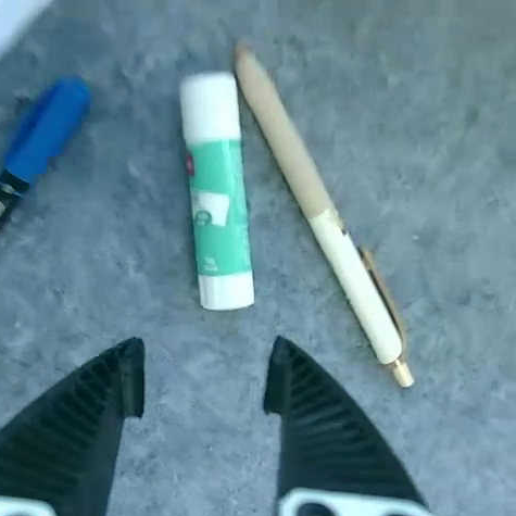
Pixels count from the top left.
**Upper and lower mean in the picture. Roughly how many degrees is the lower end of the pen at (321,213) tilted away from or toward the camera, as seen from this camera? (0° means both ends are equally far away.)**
Away by 10 degrees

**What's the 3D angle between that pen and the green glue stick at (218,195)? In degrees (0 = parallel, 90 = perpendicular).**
24 degrees

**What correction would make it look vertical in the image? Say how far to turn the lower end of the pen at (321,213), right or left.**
Turn it left by 28 degrees

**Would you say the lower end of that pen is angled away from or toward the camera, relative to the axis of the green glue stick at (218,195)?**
Away

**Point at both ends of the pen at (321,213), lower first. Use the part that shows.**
(412,384) and (234,47)

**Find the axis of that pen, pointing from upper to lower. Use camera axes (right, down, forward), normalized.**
[0.47, 0.87, 0.17]

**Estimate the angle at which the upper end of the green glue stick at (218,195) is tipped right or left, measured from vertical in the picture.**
Left by 5 degrees

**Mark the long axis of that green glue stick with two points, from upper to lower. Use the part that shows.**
(208,72) and (227,310)

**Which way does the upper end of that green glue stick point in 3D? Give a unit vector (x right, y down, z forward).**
[-0.08, -0.99, -0.08]

